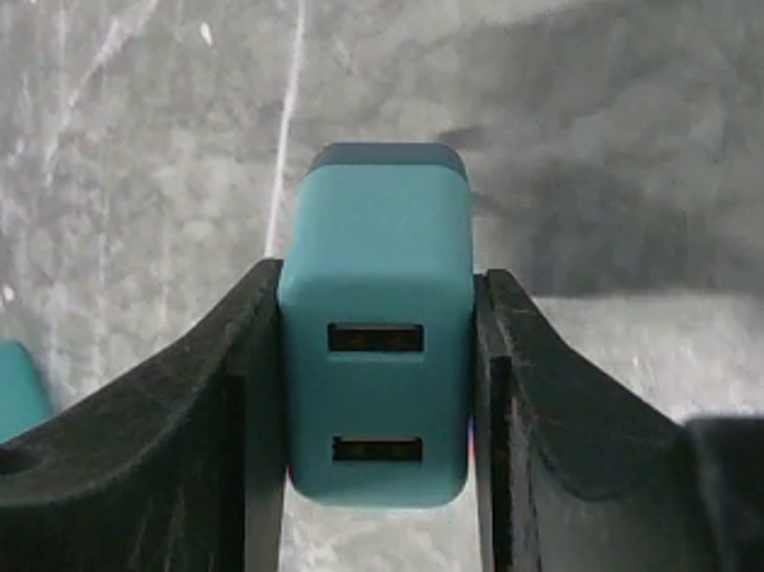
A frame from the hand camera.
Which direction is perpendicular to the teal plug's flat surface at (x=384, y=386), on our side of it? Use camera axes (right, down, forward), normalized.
x=-0.05, y=0.45, z=-0.89
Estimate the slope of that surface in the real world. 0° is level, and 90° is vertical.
43 deg.
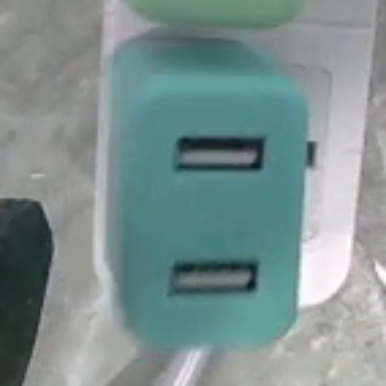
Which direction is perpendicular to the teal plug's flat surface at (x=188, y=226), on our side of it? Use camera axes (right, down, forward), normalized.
x=0.11, y=0.26, z=-0.96
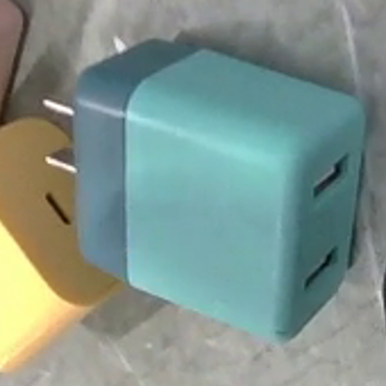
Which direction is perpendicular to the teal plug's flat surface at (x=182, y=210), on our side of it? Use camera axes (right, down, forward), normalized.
x=-0.55, y=0.40, z=-0.73
